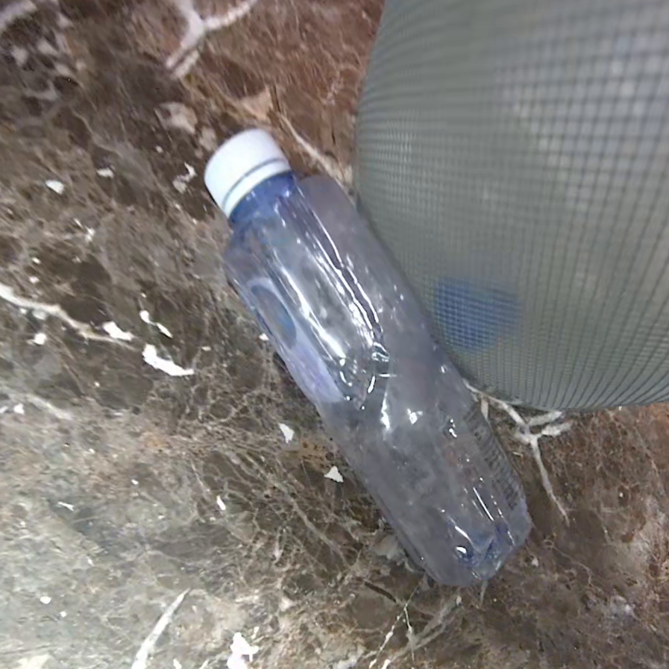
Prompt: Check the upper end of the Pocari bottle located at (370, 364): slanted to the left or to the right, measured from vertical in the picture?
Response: Left.

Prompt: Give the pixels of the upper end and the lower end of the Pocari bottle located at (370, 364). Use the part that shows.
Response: (239, 132) and (490, 576)

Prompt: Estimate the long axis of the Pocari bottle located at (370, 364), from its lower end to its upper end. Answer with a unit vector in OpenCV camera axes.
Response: [-0.52, -0.85, 0.10]

